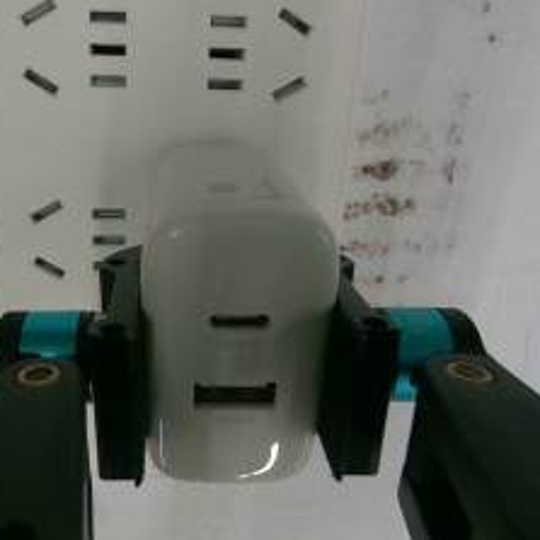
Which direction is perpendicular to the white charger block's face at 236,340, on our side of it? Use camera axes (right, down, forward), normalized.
(0.23, 0.35, -0.91)
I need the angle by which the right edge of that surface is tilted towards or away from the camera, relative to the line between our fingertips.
3° away
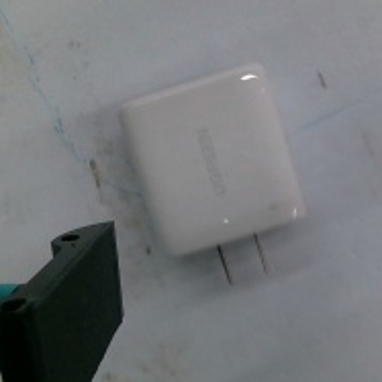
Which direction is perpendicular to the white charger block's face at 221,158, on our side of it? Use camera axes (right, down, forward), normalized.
(-0.09, -0.01, -1.00)
